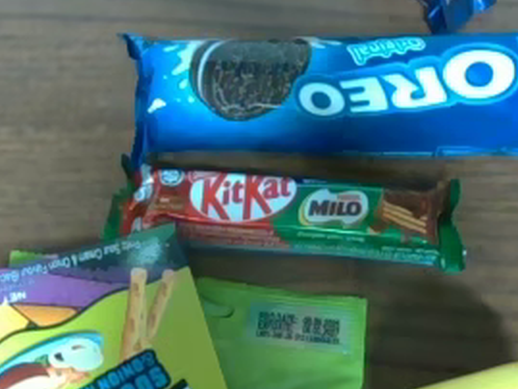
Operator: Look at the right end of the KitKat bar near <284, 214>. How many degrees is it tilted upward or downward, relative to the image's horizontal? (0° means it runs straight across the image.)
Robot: Down by 7 degrees
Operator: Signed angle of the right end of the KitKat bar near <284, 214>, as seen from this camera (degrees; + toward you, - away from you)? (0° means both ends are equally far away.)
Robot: -5
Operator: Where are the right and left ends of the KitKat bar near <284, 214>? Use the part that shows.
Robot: <466, 238> and <108, 192>
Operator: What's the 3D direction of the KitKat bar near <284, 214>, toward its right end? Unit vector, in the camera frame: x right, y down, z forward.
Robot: x=0.99, y=0.13, z=0.03
